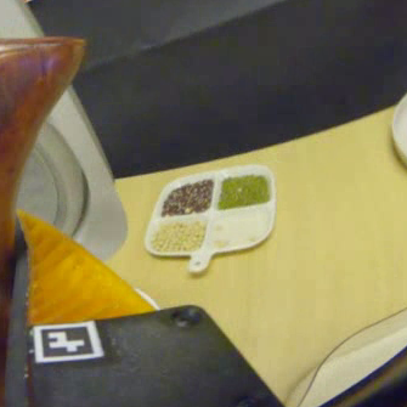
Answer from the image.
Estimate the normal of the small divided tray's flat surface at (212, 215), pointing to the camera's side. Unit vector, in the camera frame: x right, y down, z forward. (-0.22, -0.69, -0.69)
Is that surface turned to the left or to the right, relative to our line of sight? To the left
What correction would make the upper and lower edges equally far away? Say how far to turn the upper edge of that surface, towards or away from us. Turn it 43 degrees towards us
